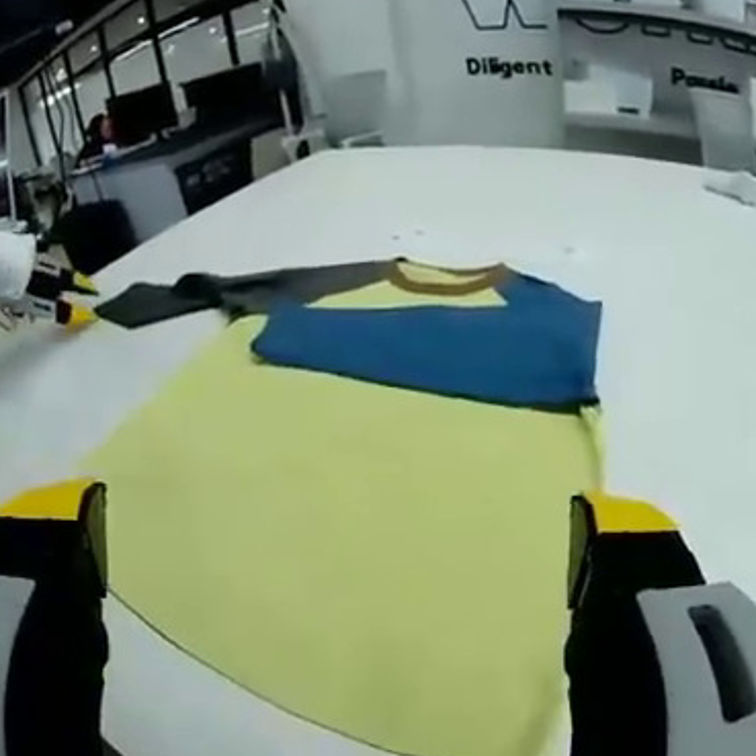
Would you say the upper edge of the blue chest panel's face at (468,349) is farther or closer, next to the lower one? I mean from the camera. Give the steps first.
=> Normal (right, down, forward): [-0.11, -0.75, -0.65]
Result: farther
